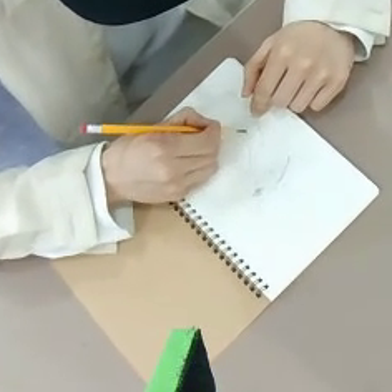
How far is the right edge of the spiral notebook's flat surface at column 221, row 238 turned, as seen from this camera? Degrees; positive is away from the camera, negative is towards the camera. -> -17
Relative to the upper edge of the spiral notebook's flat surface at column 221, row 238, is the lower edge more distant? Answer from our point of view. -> No.
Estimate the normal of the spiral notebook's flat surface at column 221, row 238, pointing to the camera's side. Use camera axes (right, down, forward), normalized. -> [-0.32, -0.23, -0.92]
